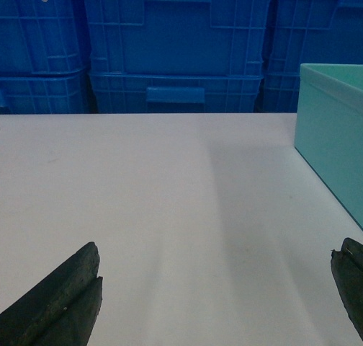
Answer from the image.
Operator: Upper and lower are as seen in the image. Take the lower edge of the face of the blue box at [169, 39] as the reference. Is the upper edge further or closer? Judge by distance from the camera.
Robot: Closer.
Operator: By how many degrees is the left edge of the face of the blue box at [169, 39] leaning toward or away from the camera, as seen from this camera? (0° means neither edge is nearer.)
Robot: 2° away from the camera.
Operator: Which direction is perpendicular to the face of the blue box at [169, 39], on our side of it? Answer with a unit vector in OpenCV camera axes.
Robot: x=0.00, y=0.54, z=-0.84
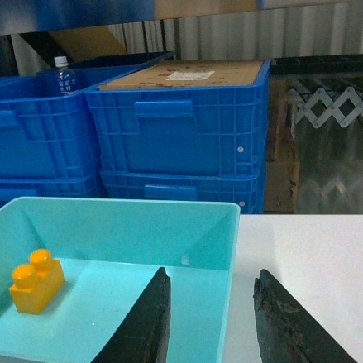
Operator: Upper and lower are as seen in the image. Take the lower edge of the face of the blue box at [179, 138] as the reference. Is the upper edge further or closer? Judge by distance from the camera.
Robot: Closer.
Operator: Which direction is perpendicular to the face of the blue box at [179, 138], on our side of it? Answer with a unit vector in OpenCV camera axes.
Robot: x=-0.24, y=0.45, z=-0.86
